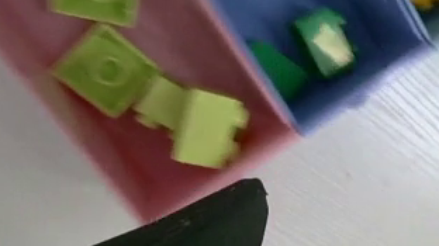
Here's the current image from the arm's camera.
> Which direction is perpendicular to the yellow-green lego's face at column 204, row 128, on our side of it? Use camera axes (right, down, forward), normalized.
(0.08, 0.09, -0.99)
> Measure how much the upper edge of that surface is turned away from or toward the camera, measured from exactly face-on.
5° toward
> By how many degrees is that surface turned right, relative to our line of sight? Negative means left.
3
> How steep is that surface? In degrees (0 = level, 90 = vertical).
3°
